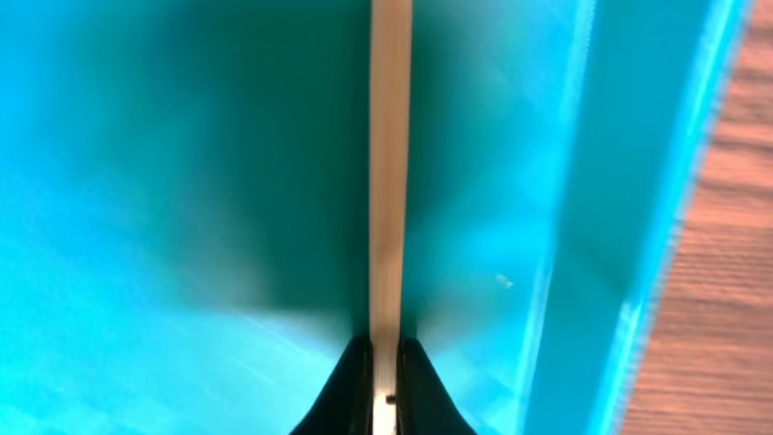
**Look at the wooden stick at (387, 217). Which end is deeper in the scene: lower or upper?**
lower

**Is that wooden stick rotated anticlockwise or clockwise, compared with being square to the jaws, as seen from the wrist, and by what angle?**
1 degree clockwise

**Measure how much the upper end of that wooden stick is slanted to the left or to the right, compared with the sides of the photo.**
1 degree right

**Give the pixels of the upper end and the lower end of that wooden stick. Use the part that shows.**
(391, 0) and (383, 434)

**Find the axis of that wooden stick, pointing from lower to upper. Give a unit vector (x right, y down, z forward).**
(0.02, -0.95, -0.32)

